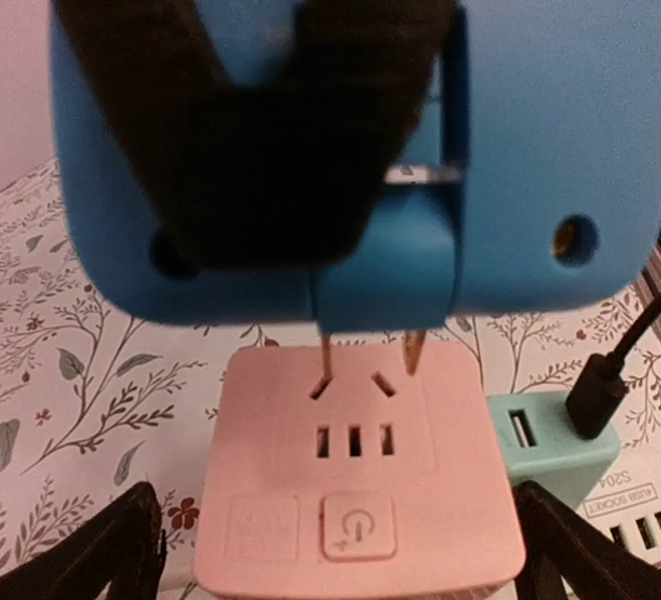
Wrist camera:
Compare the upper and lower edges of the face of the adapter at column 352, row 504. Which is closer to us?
lower
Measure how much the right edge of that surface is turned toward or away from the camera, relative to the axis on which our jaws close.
2 degrees toward
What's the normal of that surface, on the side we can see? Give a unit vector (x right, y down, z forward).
[-0.04, -0.76, -0.65]
